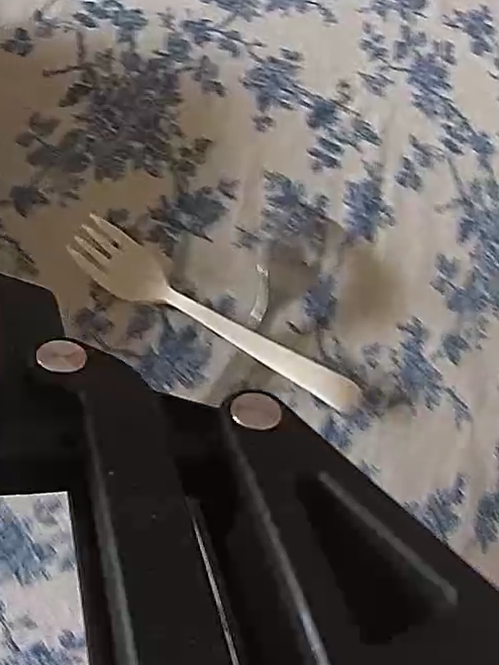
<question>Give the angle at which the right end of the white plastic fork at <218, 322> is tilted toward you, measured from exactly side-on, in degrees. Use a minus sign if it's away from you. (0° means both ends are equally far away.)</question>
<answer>-7</answer>
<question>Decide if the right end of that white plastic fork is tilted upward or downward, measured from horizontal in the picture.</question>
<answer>Downward.</answer>
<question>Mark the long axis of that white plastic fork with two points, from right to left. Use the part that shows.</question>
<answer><360, 404> and <74, 236></answer>
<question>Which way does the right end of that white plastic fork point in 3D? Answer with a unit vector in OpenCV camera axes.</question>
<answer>(0.85, 0.51, 0.17)</answer>
